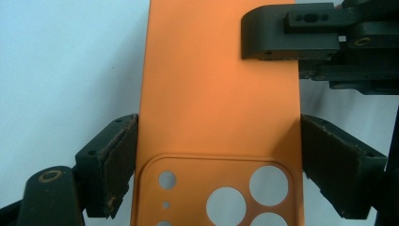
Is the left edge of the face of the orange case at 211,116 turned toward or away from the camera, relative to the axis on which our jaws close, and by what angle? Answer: 2° away from the camera
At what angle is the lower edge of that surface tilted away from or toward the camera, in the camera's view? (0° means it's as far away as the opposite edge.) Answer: 5° toward the camera
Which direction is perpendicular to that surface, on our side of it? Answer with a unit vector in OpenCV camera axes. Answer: (-0.03, -0.11, -0.99)
